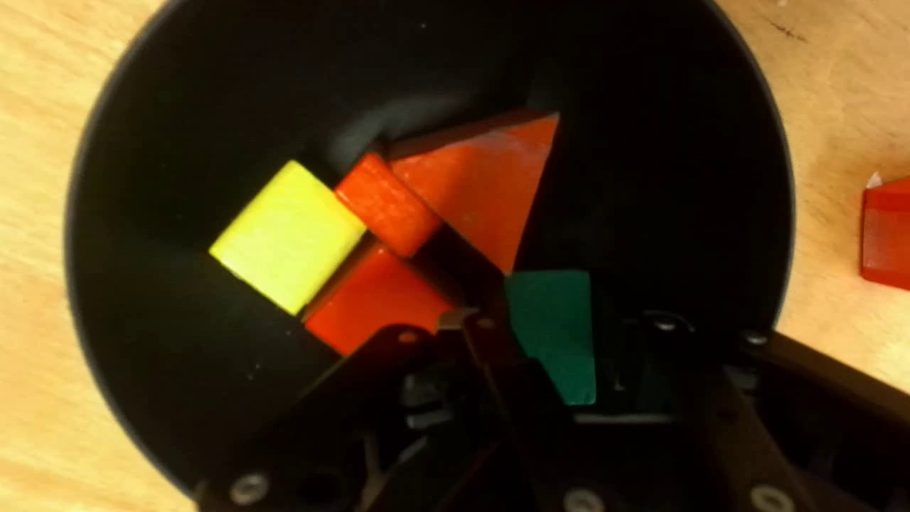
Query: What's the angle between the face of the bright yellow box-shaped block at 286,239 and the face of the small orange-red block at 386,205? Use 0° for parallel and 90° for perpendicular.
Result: 6°.
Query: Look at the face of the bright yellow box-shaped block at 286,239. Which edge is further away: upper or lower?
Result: Lower.
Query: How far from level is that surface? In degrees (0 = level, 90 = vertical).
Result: 5°.
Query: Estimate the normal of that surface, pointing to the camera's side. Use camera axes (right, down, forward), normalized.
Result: (0.17, 0.24, -0.96)
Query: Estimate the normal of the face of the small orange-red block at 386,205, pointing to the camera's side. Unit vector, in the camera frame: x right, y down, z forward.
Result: (0.10, 0.32, -0.94)
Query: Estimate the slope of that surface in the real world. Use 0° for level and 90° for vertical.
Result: 2°.
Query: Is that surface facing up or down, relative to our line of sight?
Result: Down.
